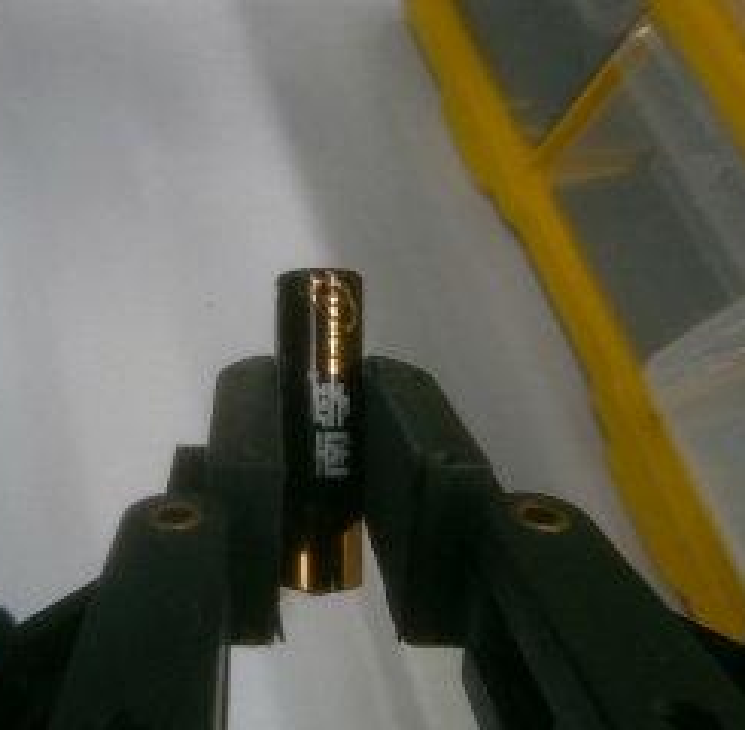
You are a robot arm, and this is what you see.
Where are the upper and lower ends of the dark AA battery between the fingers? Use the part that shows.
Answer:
<322, 269> and <323, 592>
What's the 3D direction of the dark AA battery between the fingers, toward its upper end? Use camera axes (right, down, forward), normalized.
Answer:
(-0.01, -0.99, 0.14)
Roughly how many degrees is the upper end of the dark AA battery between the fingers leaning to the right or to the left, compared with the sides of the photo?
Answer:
0°.
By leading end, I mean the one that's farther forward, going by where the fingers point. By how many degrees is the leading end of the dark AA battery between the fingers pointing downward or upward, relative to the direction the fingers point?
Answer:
Up by 64°.
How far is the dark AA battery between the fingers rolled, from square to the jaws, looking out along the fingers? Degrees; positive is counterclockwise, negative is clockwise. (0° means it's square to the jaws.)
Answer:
0
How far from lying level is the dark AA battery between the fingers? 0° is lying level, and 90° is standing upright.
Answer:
16°.
